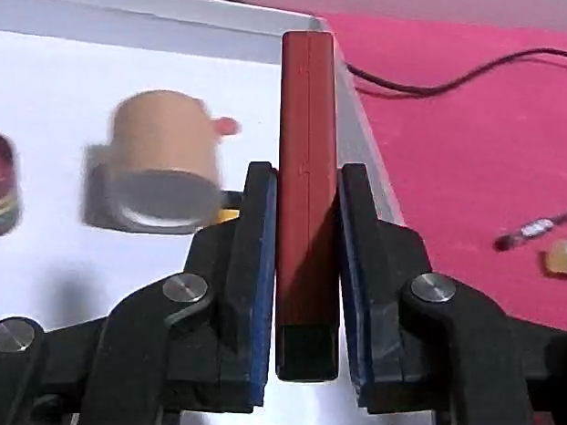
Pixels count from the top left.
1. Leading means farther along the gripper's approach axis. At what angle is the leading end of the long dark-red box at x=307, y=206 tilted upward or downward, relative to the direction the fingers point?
40 degrees up
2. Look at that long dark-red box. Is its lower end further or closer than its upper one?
closer
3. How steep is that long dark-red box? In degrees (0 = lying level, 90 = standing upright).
18 degrees
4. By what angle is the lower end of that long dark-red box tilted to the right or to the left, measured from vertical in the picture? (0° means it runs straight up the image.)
0 degrees
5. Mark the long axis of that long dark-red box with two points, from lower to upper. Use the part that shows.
x=307, y=381 and x=307, y=30
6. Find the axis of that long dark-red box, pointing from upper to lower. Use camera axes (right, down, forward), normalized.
(-0.02, 0.95, -0.32)
